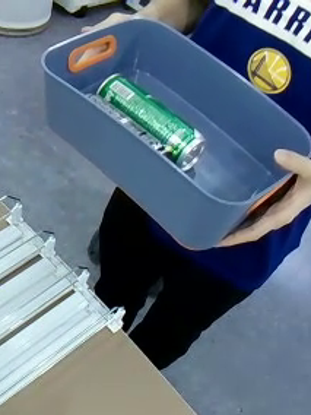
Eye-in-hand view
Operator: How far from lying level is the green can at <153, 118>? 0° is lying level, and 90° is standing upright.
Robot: 0 deg
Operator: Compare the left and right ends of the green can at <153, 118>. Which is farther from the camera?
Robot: left
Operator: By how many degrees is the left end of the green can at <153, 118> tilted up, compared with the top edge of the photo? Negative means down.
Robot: 39
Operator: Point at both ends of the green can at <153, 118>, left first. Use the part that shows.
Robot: <104, 80> and <200, 158>
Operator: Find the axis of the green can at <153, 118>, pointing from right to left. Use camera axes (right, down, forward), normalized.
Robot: (-0.71, -0.66, 0.25)
